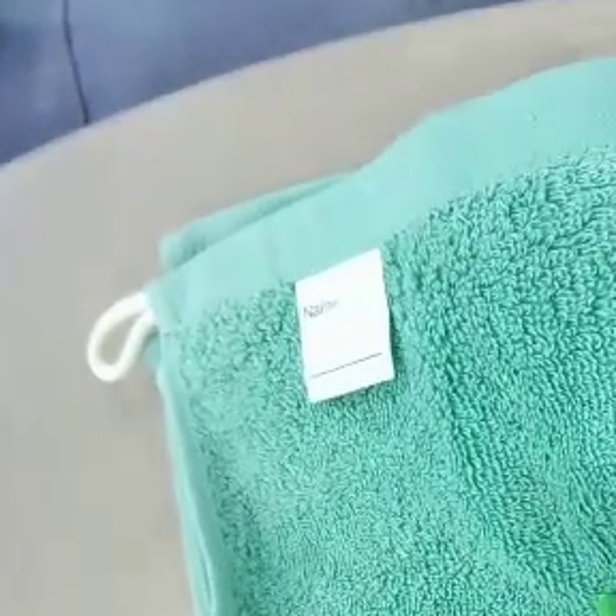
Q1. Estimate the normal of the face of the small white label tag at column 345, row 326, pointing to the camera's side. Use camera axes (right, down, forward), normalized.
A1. x=-0.69, y=-0.14, z=-0.71

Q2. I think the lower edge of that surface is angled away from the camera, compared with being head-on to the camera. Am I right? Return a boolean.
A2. False

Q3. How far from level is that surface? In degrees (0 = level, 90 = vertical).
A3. 13°

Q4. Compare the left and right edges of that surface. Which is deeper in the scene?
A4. The left edge

